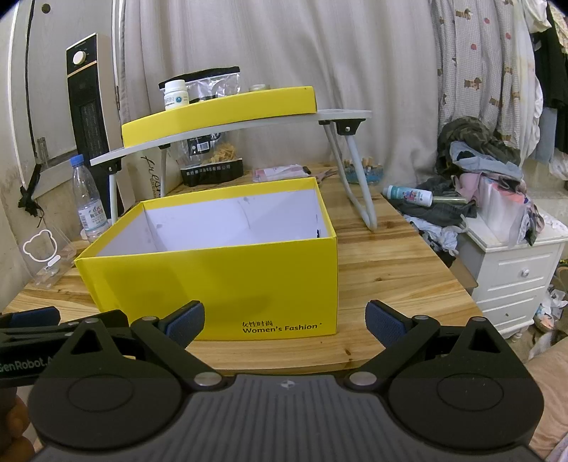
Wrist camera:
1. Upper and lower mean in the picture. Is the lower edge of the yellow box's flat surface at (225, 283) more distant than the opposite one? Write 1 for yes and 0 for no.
1
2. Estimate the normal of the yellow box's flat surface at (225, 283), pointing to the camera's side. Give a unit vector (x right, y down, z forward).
x=-0.02, y=0.43, z=-0.90
